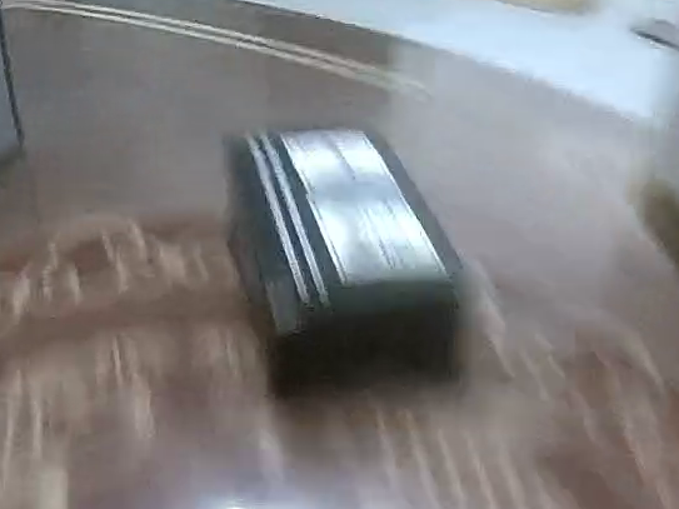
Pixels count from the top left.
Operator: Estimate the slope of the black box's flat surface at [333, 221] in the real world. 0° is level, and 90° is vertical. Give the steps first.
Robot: Normal (right, down, forward): x=0.04, y=-0.82, z=-0.57
Up: x=0.03, y=-0.82, z=-0.57
Result: 0°.
